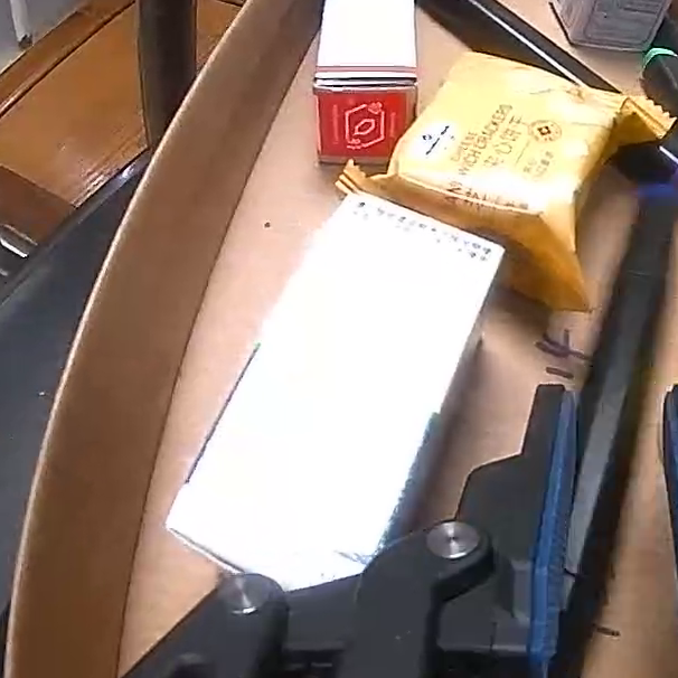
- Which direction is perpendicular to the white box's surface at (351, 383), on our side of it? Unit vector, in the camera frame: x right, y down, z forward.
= (-0.06, -0.52, -0.85)
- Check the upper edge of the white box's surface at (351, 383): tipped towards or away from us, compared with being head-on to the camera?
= Away.
